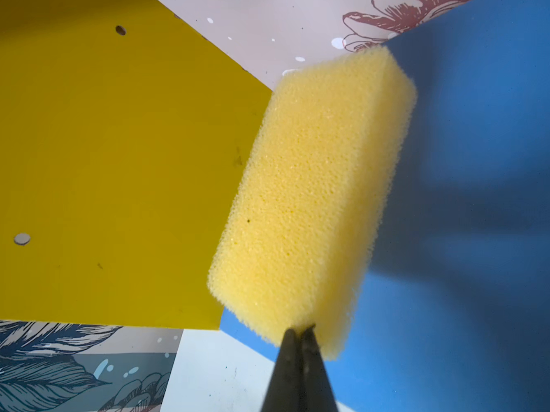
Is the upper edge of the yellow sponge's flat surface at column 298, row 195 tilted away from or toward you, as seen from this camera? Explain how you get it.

Normal (right, down, forward): x=-0.65, y=-0.28, z=-0.70
Result: away from me

